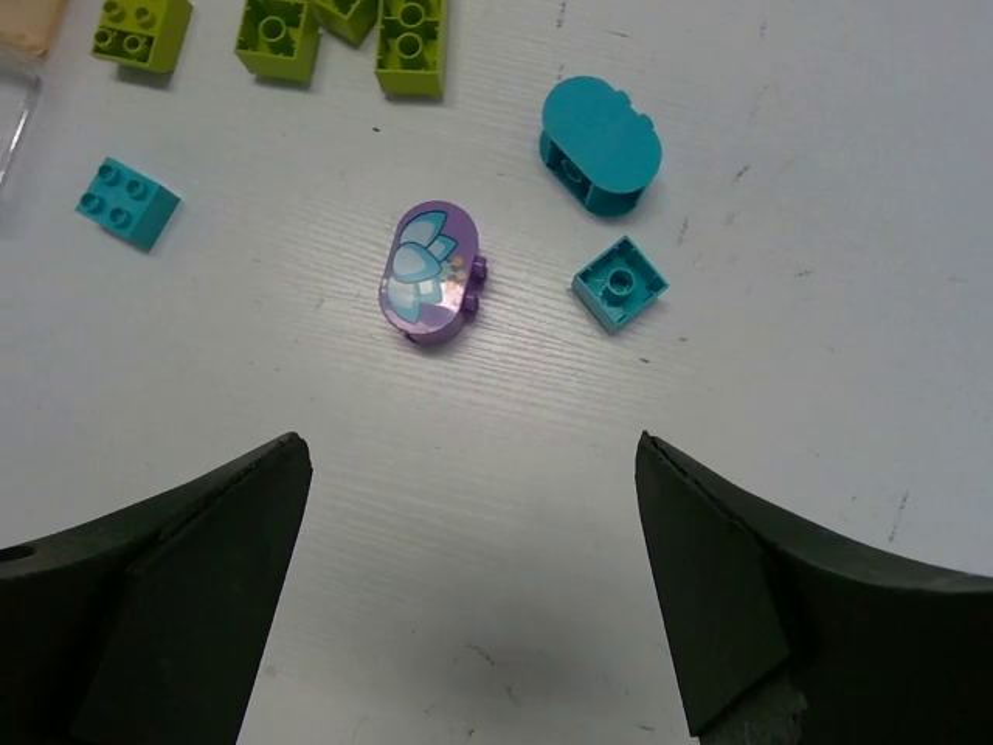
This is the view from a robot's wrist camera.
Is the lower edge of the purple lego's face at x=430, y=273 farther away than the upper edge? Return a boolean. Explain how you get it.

Normal (right, down, forward): x=-0.02, y=-0.10, z=-0.99
Result: False

